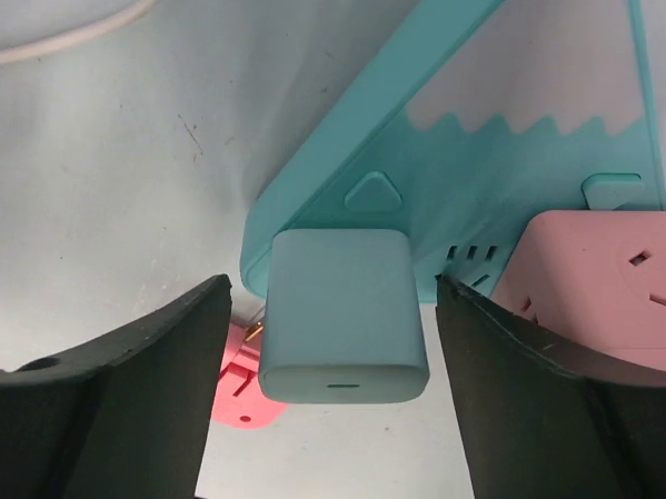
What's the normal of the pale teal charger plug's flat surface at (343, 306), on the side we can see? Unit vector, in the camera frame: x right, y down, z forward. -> [-0.03, -0.59, -0.81]
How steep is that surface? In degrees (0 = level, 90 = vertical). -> 73°
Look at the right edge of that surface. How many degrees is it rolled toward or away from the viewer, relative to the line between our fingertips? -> toward by 1°
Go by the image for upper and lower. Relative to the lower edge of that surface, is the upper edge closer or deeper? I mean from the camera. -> deeper
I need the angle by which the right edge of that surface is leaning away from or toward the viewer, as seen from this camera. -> toward by 1°
